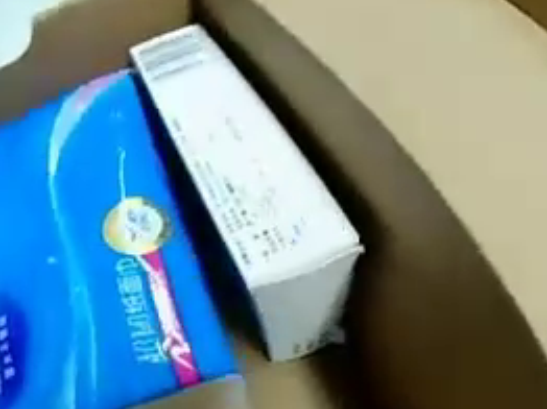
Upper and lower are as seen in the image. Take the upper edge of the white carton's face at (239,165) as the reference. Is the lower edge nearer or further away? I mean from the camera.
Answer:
Nearer.
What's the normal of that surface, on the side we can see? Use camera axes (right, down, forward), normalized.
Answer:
[-0.09, -0.60, -0.80]
